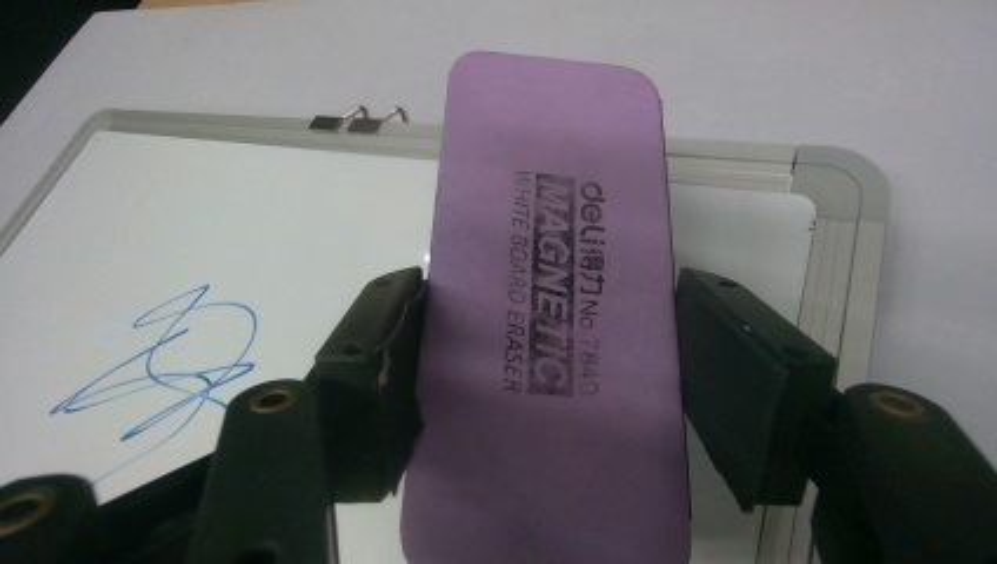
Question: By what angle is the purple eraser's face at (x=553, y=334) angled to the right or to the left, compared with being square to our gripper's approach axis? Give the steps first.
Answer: Normal (right, down, forward): [-0.01, -0.29, -0.96]
Fingers: [-0.01, -0.31, 0.95]
Result: Left by 1°.

